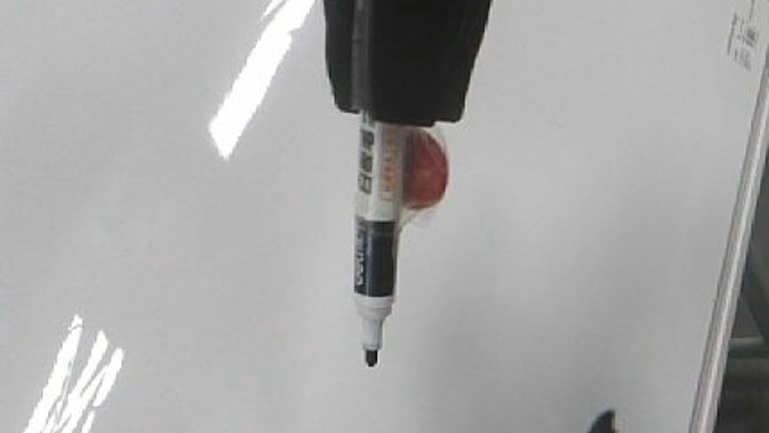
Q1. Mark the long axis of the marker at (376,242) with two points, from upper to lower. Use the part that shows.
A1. (382,115) and (370,365)

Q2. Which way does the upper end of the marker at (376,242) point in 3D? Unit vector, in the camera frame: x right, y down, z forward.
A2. (0.06, -0.92, -0.39)

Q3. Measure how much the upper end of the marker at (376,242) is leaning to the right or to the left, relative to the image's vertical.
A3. Right by 3°

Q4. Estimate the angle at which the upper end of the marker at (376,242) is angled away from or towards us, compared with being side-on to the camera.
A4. Towards by 25°

